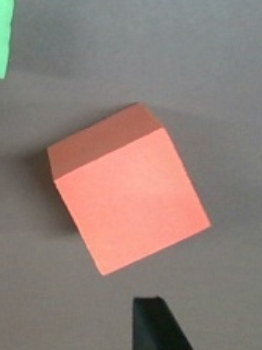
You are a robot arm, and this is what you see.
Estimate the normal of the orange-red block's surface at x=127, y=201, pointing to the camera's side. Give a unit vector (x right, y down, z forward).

x=0.18, y=0.31, z=-0.93

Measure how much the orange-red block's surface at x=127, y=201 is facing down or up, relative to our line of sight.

21° down

